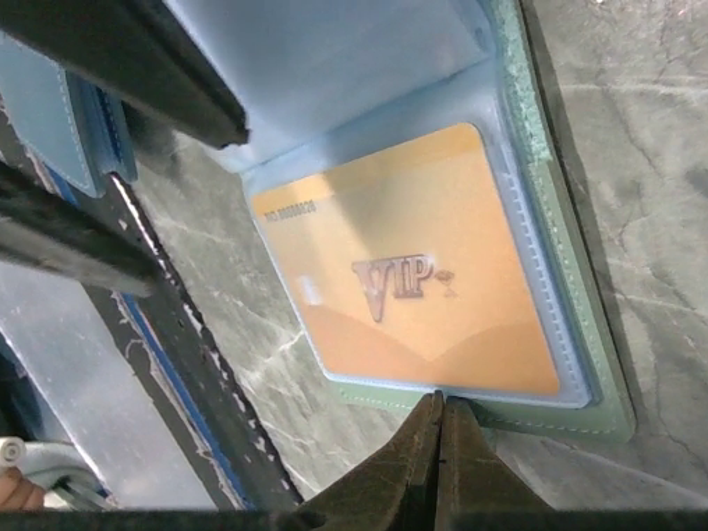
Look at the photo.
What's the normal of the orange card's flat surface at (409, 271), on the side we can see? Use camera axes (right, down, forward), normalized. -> x=-0.73, y=0.37, z=-0.57
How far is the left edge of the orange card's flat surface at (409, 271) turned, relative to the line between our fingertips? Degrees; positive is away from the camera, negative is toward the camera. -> 38
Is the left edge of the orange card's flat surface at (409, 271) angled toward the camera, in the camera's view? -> no
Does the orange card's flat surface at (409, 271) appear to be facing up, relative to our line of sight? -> no
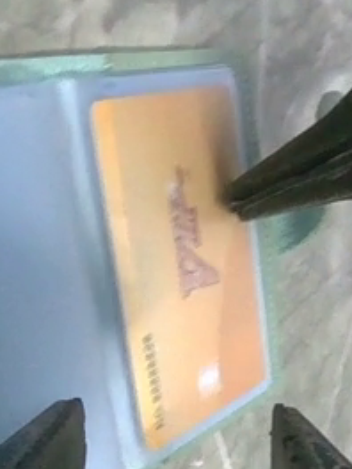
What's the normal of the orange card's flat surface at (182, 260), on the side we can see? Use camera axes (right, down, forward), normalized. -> x=0.76, y=0.00, z=-0.65
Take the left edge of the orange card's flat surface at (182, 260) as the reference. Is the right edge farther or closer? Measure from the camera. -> farther
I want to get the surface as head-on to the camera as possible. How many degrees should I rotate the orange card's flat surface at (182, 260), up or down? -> turn it 2 deg up
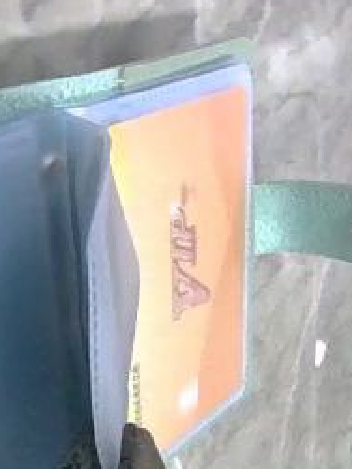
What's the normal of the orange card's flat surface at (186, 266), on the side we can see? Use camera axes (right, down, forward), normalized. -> x=0.82, y=0.15, z=-0.56
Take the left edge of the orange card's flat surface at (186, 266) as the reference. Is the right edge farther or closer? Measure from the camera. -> farther
